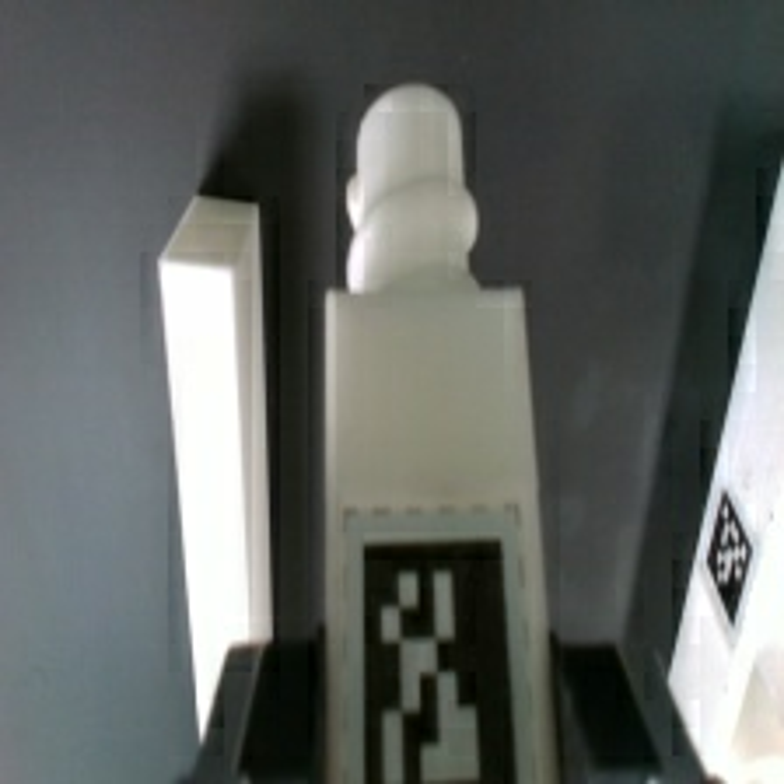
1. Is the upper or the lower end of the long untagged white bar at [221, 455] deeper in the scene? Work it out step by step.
Ends: upper [206, 197]; lower [235, 718]
Axis, lower to upper (right, down, forward): (0.05, -0.90, -0.44)
Result: lower
